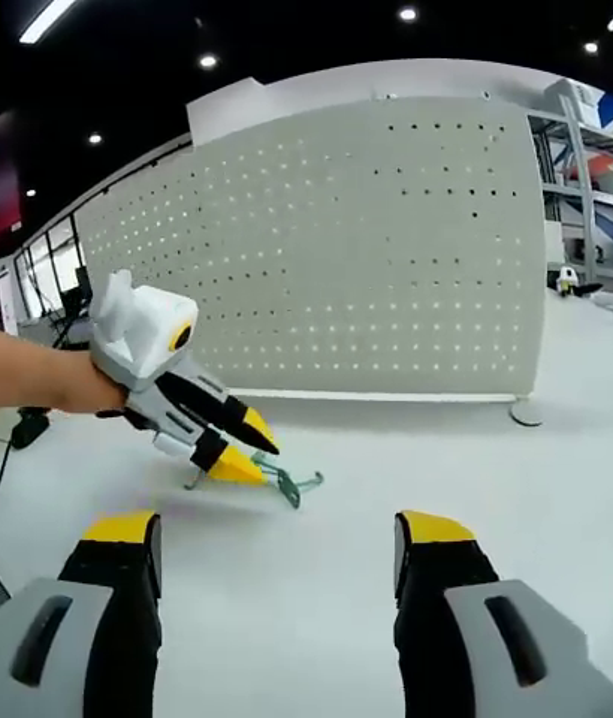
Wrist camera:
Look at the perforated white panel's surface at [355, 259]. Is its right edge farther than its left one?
no
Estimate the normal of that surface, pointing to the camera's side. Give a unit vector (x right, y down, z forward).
(-0.29, 0.42, -0.86)
